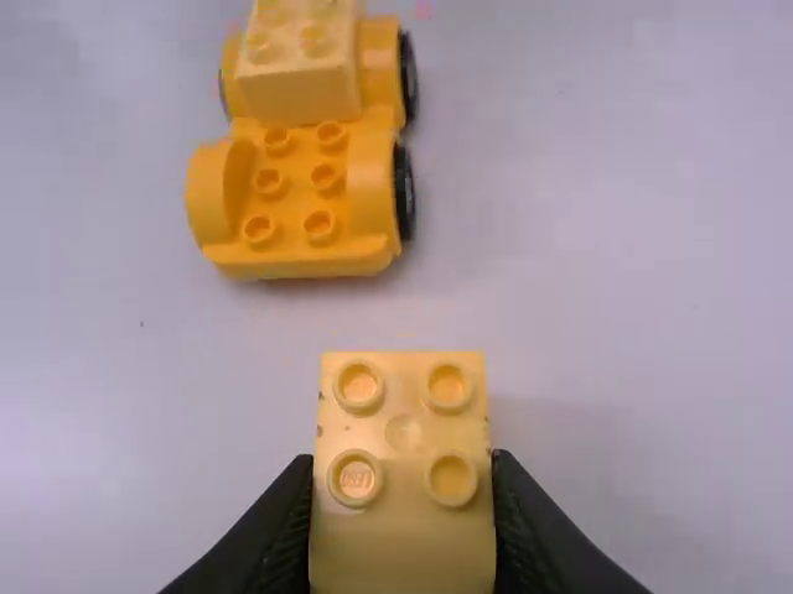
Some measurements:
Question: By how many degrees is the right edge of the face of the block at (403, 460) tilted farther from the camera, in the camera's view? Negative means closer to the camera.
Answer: 1

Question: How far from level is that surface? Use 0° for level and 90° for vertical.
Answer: 9 deg.

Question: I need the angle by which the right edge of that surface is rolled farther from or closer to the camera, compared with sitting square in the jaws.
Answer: Farther from the camera by 1 deg.

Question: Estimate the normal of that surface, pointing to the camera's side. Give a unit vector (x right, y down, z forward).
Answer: [0.00, -0.39, -0.92]

